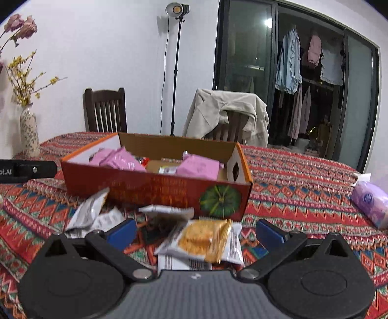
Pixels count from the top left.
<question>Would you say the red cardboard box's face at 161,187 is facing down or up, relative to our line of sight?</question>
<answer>Down</answer>
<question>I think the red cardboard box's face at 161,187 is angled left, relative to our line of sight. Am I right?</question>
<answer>Yes</answer>
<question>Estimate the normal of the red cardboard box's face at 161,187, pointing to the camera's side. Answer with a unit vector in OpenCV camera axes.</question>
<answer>(-0.14, 0.38, -0.91)</answer>
